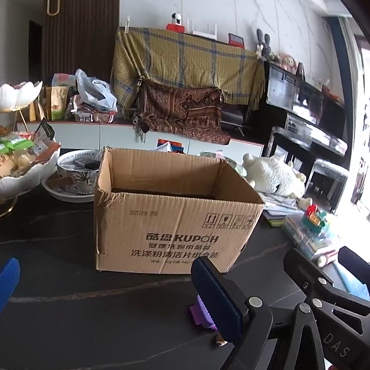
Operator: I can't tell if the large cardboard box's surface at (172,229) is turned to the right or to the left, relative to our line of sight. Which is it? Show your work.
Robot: Normal (right, down, forward): x=0.23, y=0.51, z=-0.83
Result: to the right
